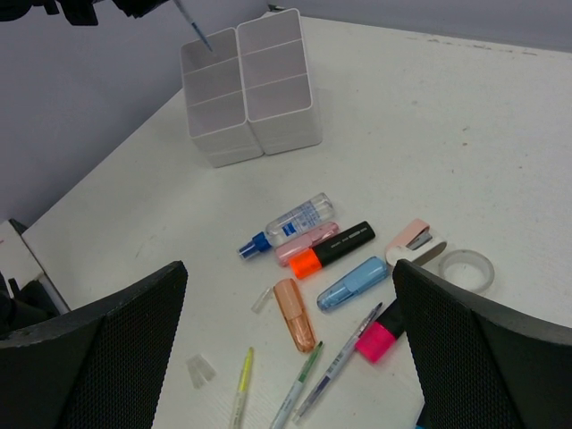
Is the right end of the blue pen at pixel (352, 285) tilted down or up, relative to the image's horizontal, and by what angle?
Up by 34 degrees

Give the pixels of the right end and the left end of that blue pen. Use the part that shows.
(385, 262) and (319, 307)

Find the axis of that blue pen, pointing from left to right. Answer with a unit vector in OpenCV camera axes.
[0.83, -0.56, -0.02]

